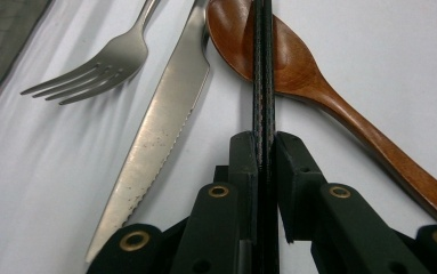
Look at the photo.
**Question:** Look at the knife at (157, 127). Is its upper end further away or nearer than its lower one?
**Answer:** Further away

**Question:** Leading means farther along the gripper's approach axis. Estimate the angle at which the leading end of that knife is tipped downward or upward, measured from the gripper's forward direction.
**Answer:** Upward by 51°

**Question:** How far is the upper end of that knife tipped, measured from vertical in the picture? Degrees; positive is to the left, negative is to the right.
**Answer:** -24

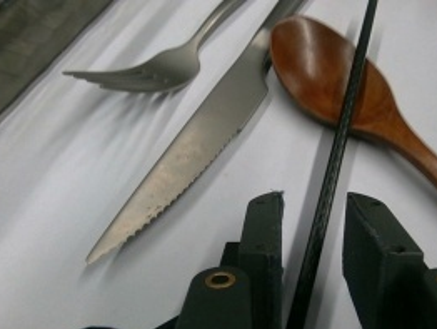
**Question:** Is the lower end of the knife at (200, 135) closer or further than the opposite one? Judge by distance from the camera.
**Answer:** Closer

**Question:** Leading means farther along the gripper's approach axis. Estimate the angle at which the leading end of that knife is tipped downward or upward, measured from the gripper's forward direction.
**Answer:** Upward by 39°

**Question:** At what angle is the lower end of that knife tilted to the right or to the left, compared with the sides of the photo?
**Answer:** To the left by 37°

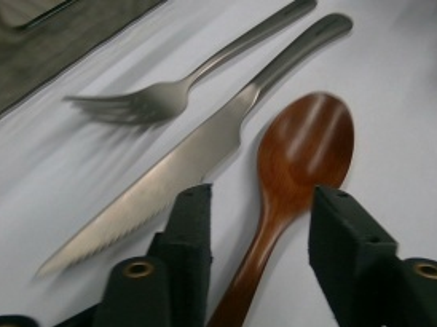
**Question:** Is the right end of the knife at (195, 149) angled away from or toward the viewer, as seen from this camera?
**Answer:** Away from the viewer

